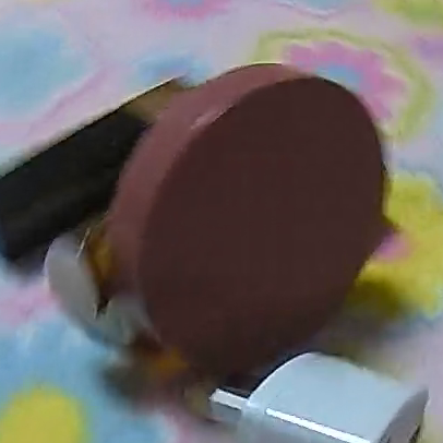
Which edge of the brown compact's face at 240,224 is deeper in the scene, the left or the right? the right edge
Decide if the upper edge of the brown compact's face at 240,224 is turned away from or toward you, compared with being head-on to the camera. toward me
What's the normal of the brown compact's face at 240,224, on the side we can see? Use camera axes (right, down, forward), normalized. [0.53, 0.23, -0.81]
